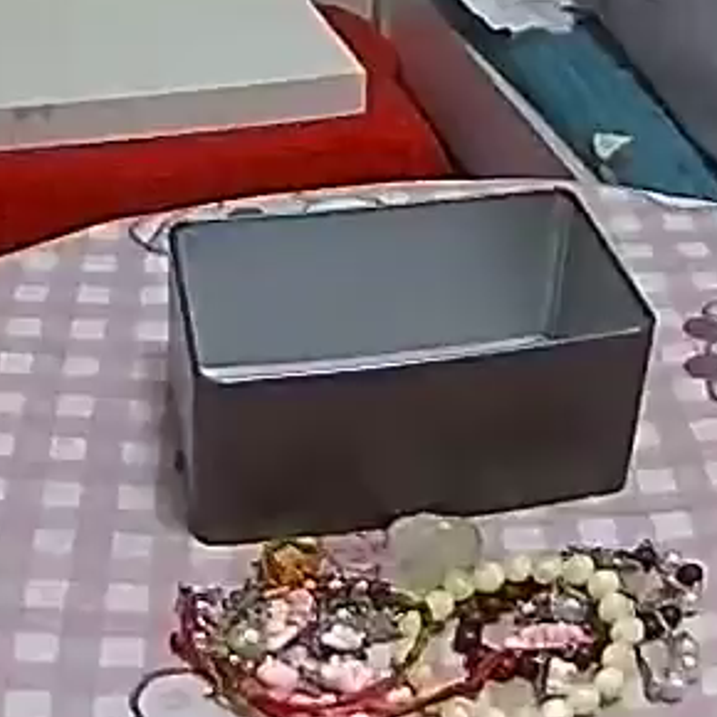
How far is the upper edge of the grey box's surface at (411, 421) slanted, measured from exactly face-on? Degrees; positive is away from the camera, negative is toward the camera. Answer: -38
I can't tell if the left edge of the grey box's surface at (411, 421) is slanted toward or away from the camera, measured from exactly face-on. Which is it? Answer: Toward
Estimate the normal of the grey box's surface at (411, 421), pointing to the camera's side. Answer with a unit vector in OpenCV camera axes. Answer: [0.20, 0.57, -0.80]
